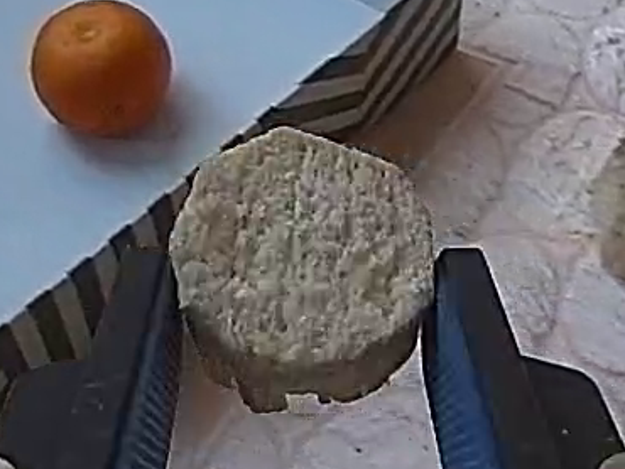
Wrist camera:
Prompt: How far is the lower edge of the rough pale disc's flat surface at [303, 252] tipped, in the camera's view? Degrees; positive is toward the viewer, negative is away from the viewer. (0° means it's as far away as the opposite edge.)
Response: 27

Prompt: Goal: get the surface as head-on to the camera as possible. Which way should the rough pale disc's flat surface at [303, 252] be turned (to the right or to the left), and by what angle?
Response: Turn it right by 2°.

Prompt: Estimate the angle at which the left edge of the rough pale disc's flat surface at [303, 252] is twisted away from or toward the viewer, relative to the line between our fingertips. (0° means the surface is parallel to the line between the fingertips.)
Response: Away by 3°.

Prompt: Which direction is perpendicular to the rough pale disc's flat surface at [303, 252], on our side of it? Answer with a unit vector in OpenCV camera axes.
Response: [-0.02, -0.47, -0.88]

